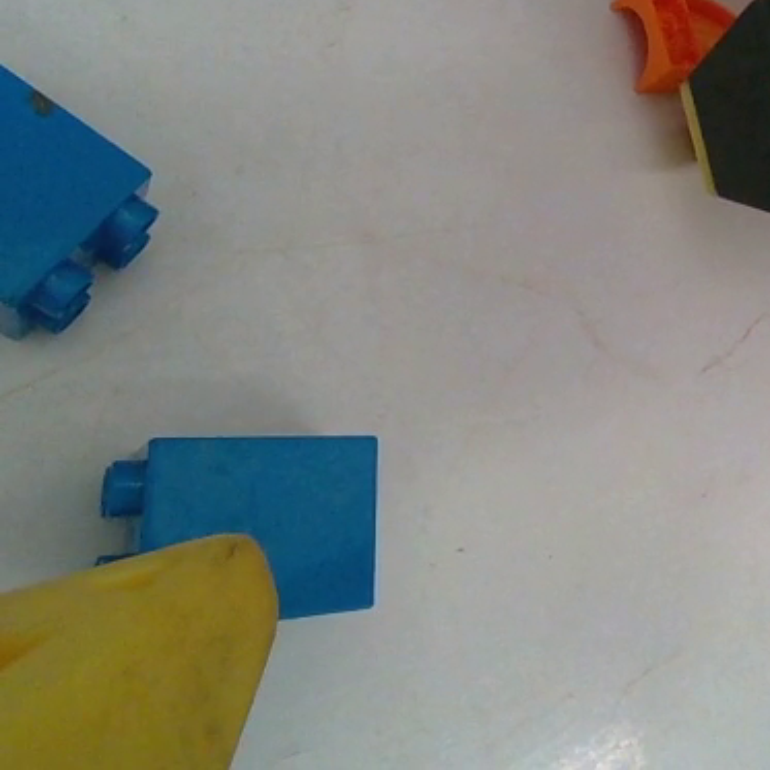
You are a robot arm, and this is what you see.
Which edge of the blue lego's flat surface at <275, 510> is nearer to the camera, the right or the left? the left edge
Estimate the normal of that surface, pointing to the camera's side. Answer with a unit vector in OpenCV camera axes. [0.31, -0.11, -0.94]
